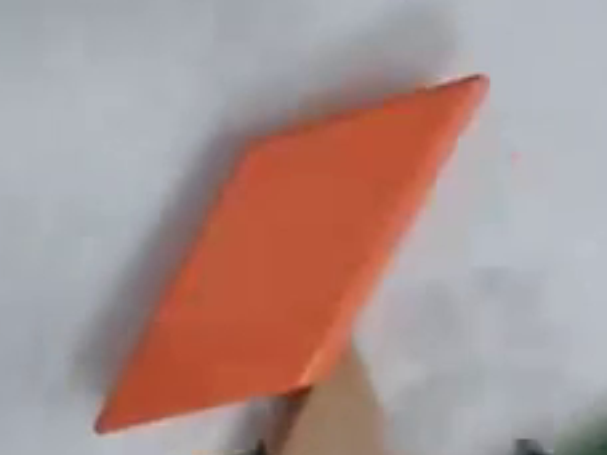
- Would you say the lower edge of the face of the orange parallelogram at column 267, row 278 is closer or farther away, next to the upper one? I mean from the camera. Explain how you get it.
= Normal (right, down, forward): x=-0.61, y=-0.34, z=-0.72
Result: closer
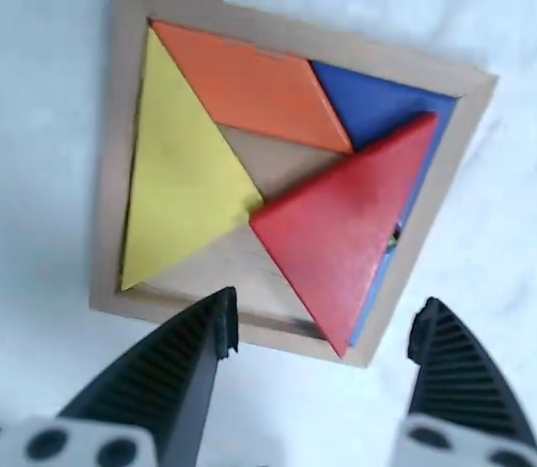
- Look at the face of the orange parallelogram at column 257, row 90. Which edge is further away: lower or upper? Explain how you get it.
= Normal (right, down, forward): x=-0.01, y=0.46, z=-0.89
Result: the lower edge
